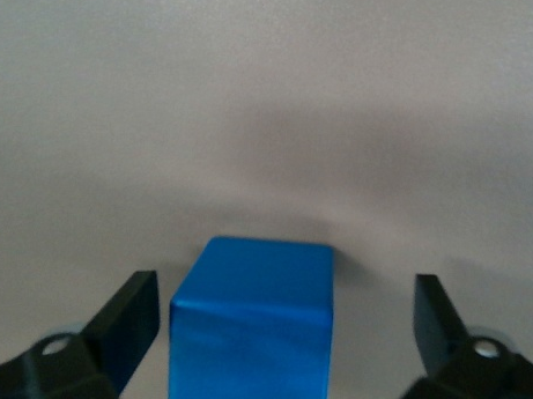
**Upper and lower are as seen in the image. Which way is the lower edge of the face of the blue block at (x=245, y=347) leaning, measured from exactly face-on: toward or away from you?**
Away from me

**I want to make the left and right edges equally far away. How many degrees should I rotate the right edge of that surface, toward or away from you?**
Turn it away from me by 9°

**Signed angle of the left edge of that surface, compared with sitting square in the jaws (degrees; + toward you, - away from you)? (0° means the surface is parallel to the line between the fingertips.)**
0

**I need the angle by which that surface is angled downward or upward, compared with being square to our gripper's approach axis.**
0°

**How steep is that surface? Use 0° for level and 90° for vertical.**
3°

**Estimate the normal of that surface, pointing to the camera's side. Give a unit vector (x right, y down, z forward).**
(-0.10, 0.29, -0.95)

